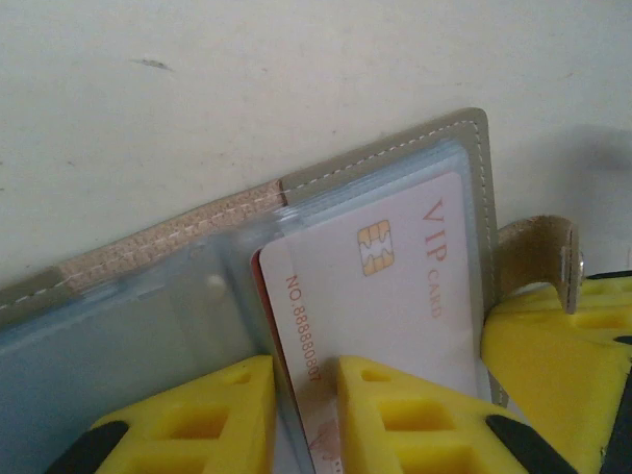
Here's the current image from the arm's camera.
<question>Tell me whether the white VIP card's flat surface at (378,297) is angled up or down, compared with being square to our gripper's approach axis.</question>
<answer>Up</answer>
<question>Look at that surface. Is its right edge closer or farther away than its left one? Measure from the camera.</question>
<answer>Farther away</answer>
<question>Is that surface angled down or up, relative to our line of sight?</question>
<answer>Down</answer>
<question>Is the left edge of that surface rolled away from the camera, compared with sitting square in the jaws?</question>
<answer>No</answer>
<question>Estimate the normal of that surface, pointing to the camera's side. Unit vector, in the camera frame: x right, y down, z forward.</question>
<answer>[0.49, 0.24, -0.84]</answer>
